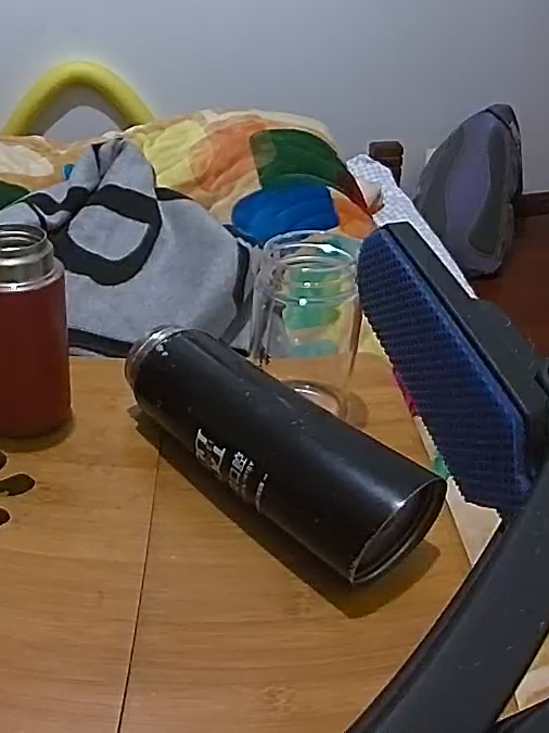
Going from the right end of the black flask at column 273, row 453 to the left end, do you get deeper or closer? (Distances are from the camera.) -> Deeper.
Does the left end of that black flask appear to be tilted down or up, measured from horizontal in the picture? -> Up.
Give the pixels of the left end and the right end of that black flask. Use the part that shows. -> column 135, row 346 and column 415, row 549
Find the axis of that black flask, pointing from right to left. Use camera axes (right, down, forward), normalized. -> (-0.67, -0.44, 0.60)
